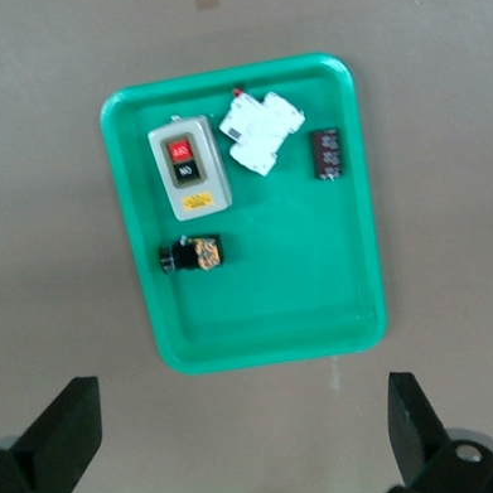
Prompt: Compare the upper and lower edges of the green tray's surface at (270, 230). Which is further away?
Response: lower

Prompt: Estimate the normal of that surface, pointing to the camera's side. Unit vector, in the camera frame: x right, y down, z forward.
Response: [-0.09, 0.34, -0.94]

